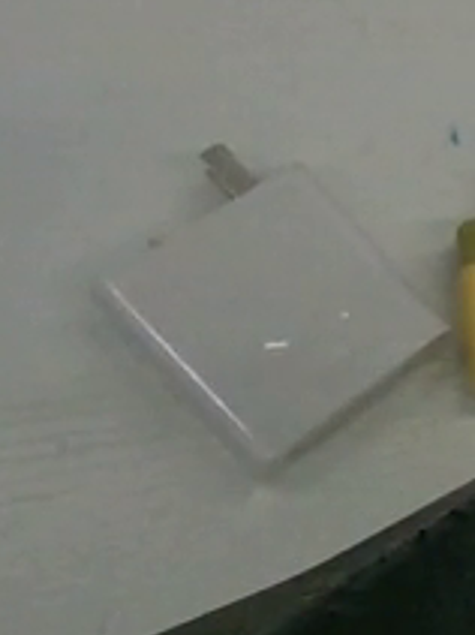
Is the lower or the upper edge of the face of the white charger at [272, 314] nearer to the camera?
Lower
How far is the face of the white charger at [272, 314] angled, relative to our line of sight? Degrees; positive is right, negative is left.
-6
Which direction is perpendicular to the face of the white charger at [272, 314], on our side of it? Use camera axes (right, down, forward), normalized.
[-0.12, -0.24, -0.96]
